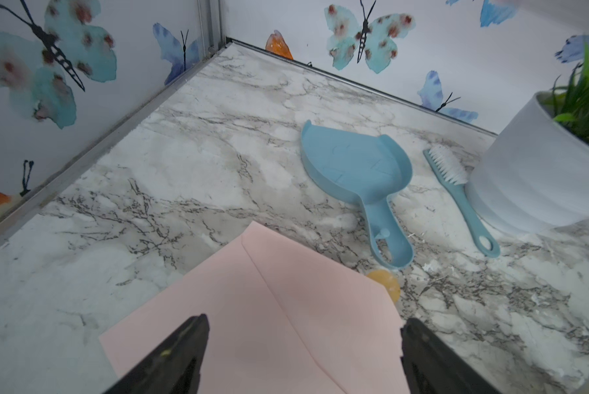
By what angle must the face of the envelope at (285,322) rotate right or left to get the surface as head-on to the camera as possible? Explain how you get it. Normal (right, down, forward): [0.17, -0.59, -0.79]
Result: Turn it 8° left
